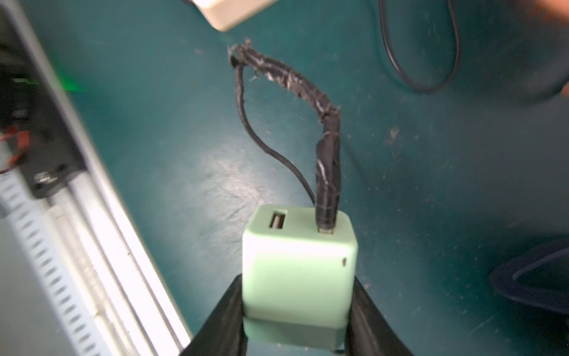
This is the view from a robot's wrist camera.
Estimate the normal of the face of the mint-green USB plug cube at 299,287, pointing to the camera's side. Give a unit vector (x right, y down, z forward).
x=-0.09, y=0.23, z=-0.97
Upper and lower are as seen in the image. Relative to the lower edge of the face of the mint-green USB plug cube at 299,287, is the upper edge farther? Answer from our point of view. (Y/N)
N
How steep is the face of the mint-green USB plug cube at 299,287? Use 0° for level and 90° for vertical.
12°.
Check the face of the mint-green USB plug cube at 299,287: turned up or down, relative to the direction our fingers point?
Up.
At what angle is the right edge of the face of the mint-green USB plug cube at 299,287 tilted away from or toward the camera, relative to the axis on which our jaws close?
4° toward.
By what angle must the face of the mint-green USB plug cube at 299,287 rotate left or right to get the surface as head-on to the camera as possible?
Turn it 2° right.
